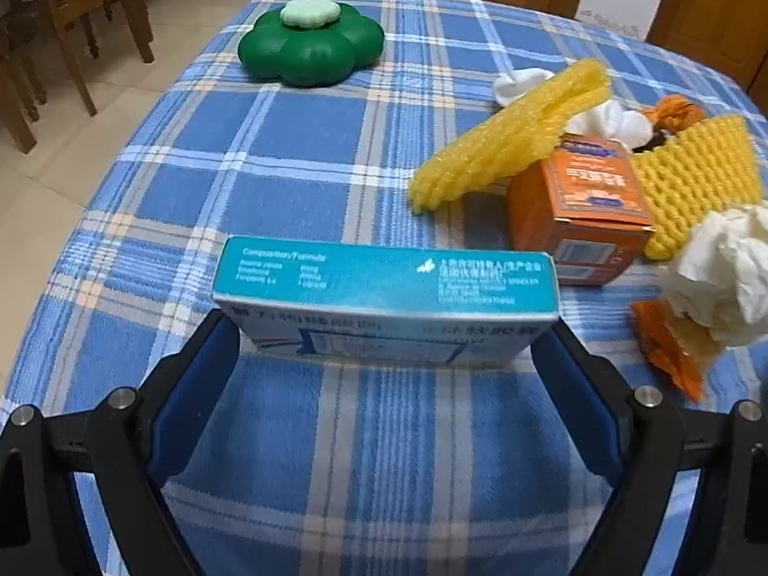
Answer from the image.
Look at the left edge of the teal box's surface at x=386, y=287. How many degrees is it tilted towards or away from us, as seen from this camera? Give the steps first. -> Normal (right, down, forward): [0.00, -0.38, -0.92]
Result: 0°
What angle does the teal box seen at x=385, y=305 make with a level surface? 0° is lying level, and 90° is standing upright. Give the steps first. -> Ends: right x=559, y=306; left x=212, y=291
Axis, left to right (right, down, forward): [1.00, 0.04, -0.04]
Up: [0.05, -0.48, -0.88]
Result: 4°
